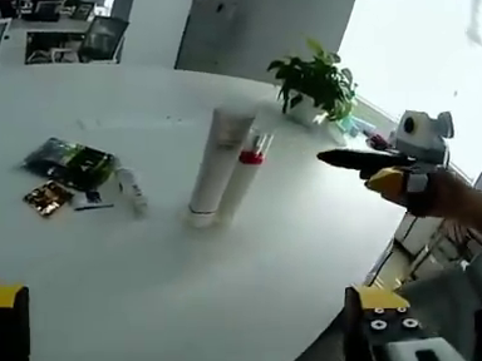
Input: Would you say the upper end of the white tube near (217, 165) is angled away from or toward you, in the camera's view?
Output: toward
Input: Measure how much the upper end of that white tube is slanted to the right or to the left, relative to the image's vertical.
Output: right by 19 degrees
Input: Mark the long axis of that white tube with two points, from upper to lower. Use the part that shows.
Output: (238, 104) and (195, 225)
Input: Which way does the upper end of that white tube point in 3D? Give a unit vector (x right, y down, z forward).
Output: x=0.34, y=-0.80, z=-0.49
